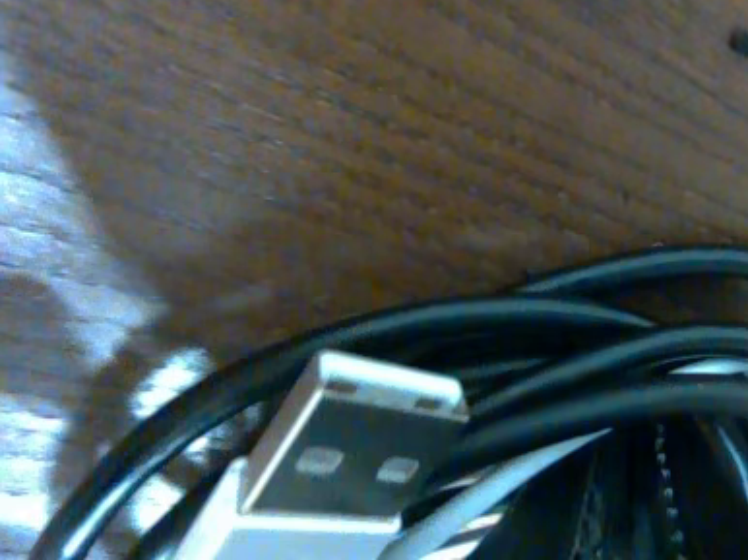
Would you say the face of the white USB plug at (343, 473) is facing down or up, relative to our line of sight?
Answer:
Down.
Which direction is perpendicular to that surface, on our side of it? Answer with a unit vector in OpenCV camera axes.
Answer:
x=0.03, y=0.61, z=-0.80
